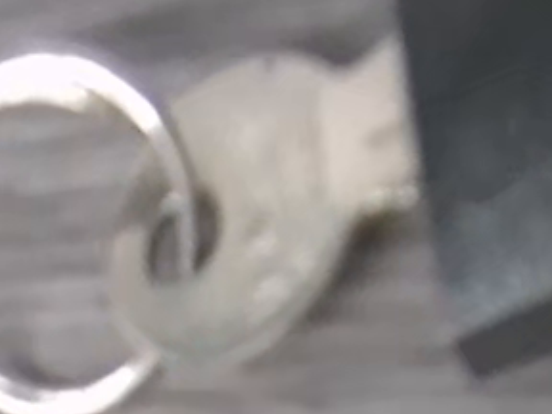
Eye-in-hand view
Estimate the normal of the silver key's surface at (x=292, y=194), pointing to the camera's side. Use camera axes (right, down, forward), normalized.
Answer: [-0.49, -0.29, -0.82]
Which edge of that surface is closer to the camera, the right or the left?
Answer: right
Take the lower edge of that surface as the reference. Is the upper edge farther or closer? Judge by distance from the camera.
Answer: farther
